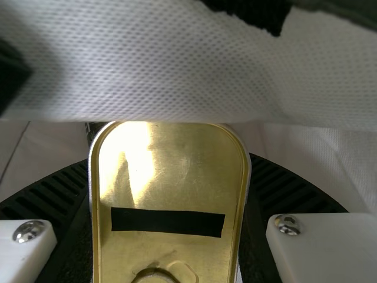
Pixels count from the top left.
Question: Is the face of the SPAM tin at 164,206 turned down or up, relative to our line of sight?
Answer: Down

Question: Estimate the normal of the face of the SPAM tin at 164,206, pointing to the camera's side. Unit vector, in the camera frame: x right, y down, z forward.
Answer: (0.03, 0.15, -0.99)

